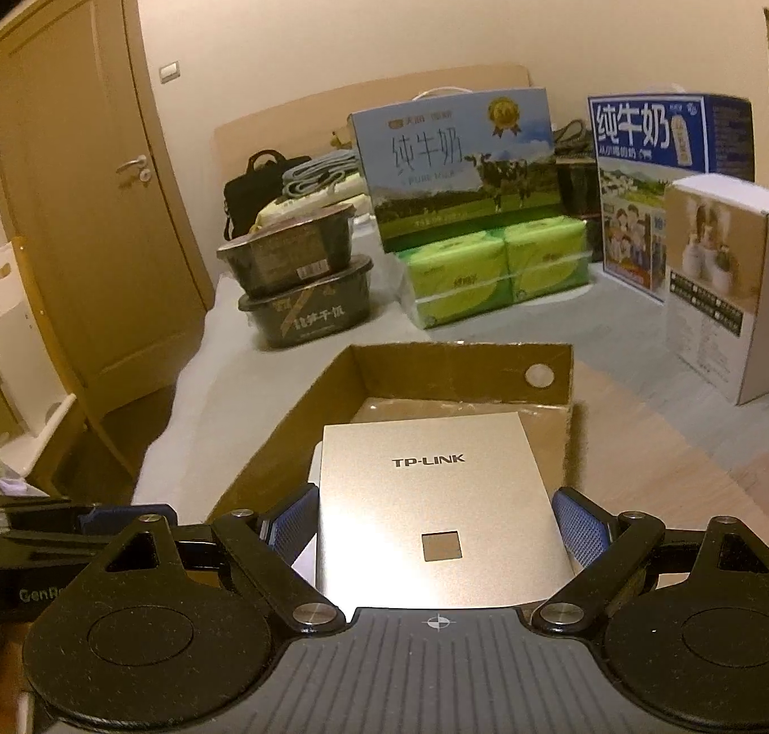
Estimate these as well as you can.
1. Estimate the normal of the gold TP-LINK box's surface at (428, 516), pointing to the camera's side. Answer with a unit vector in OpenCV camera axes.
x=-0.06, y=-0.80, z=-0.60
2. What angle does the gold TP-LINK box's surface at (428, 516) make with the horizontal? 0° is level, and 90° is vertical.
12 degrees
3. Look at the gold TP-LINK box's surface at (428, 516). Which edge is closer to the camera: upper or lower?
Lower
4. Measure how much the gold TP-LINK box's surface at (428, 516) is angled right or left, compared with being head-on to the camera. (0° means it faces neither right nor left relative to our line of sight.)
0 degrees
